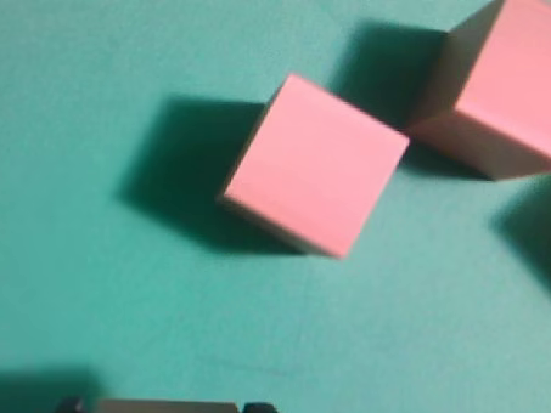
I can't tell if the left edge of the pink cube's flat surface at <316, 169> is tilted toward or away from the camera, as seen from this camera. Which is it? toward
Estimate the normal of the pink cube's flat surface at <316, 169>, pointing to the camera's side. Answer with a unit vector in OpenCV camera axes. (0.18, -0.07, -0.98)
